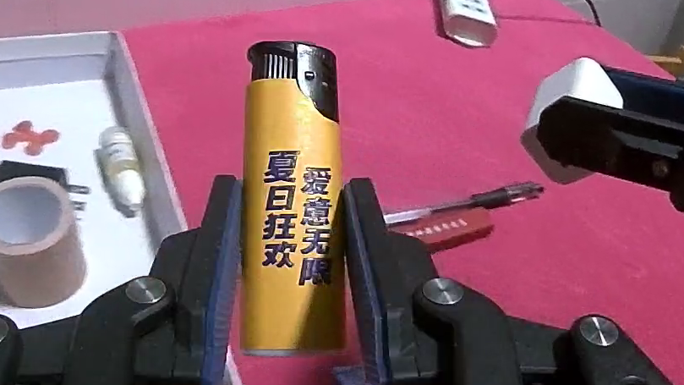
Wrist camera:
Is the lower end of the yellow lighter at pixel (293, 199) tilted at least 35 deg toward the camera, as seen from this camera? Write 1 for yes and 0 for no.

0

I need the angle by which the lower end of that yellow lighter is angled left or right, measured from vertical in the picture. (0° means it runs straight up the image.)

0 deg

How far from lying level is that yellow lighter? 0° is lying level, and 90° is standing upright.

29 deg

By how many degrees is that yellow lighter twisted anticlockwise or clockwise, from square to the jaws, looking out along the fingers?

0 deg

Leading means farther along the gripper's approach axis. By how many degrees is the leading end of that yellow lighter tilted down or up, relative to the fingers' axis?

up by 48 deg

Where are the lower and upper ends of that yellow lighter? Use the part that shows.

(294, 356) and (292, 41)

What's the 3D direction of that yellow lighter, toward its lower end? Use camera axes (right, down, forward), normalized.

(0.04, 0.97, -0.24)

